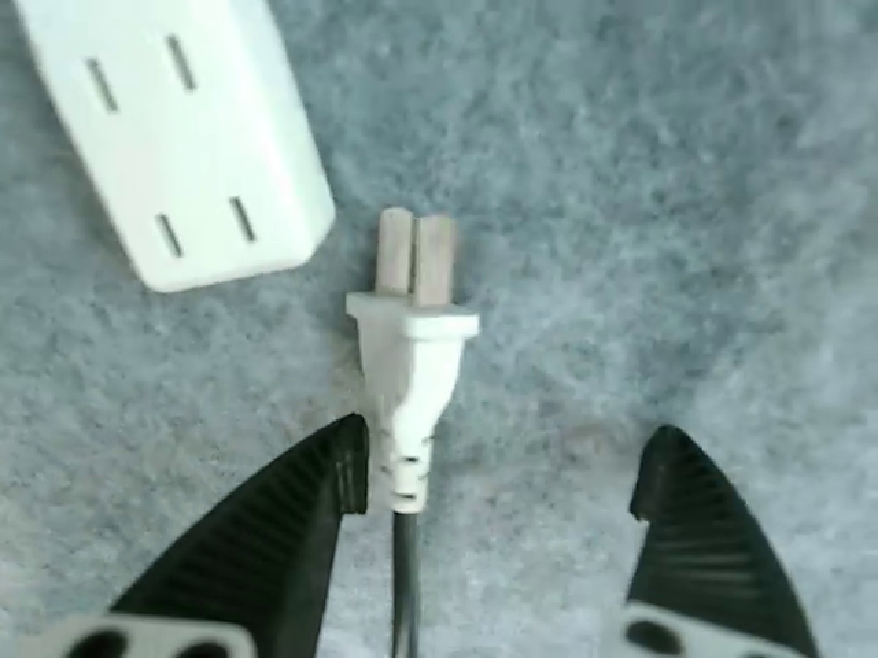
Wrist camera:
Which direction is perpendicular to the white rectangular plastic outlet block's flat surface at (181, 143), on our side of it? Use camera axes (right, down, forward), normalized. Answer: (-0.01, 0.48, -0.88)
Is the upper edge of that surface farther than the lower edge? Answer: No
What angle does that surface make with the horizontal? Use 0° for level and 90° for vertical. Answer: 1°
